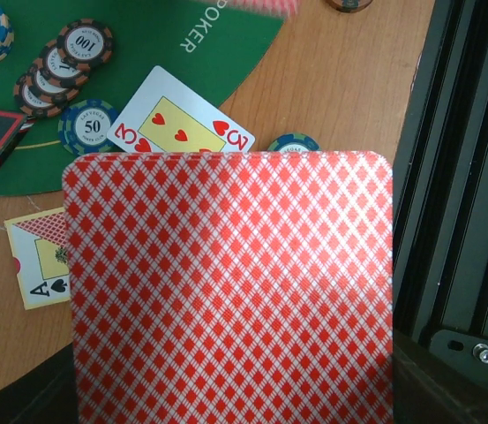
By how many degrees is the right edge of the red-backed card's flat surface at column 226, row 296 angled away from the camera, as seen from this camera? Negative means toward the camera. 3
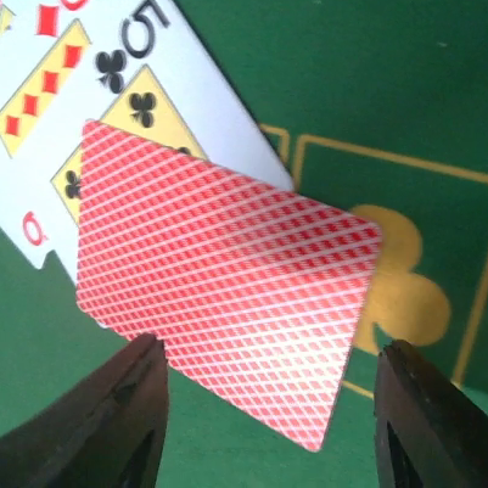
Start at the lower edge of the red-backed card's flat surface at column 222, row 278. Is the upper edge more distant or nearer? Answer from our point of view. Nearer
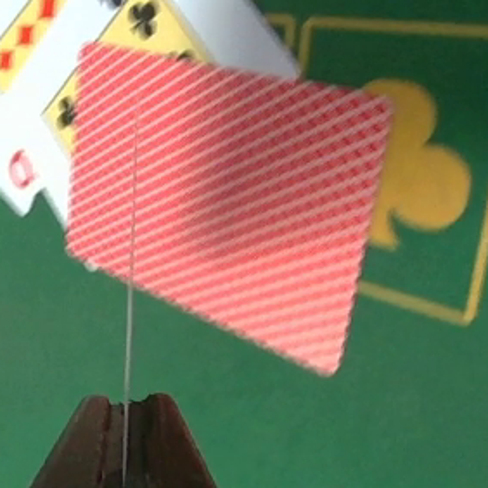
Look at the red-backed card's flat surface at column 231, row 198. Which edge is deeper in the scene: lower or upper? The lower edge
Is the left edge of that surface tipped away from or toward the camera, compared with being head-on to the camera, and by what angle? 34 deg away from the camera
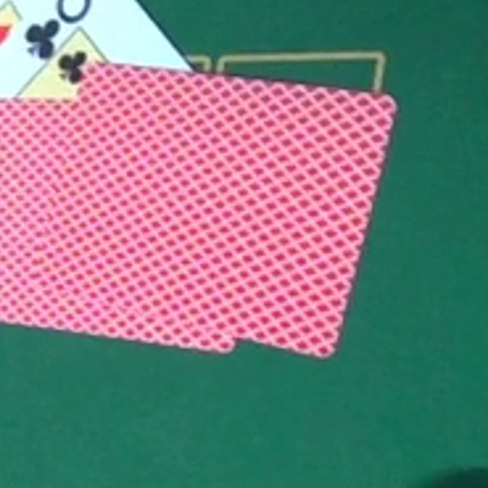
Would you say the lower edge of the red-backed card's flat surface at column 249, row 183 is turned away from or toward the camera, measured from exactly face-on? Toward the camera
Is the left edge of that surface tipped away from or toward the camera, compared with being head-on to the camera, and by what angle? 23 deg away from the camera
